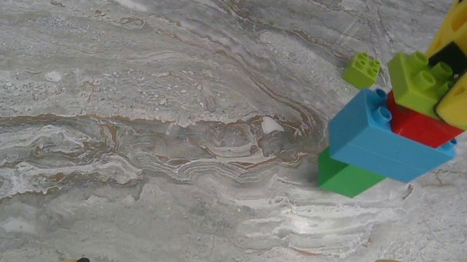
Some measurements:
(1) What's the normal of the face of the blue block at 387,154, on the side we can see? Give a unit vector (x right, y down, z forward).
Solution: x=-0.22, y=0.74, z=-0.64
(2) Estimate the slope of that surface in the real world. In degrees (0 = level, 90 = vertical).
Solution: 89°
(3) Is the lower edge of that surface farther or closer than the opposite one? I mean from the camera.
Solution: farther
